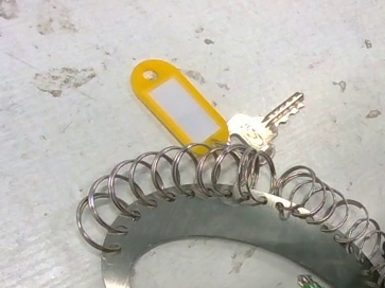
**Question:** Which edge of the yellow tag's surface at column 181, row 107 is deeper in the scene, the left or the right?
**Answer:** Right

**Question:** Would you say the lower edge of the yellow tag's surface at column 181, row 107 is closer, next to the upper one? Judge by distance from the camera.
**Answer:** Yes

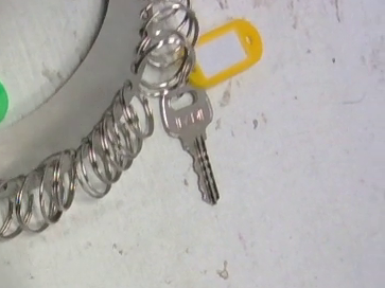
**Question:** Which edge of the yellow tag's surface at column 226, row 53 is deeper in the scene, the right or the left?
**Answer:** Right

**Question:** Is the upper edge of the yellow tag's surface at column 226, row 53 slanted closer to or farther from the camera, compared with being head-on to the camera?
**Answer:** Farther

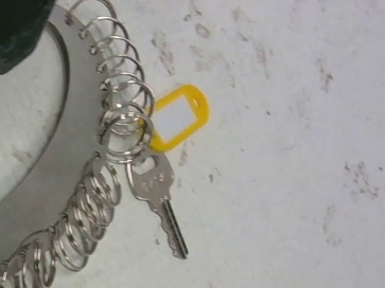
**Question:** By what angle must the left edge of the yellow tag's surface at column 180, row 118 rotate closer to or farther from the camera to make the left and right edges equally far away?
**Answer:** Turn it farther from the camera by 49°

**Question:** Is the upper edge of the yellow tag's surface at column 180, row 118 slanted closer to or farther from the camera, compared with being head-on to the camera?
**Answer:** Farther

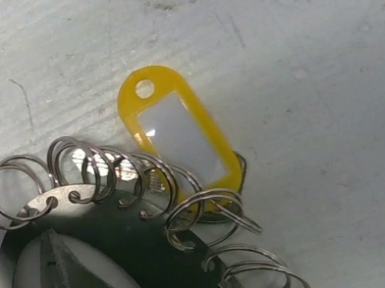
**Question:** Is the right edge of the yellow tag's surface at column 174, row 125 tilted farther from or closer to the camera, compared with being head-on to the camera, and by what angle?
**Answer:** 0°

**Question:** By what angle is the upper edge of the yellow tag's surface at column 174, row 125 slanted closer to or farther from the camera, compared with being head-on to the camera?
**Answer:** Closer by 1°

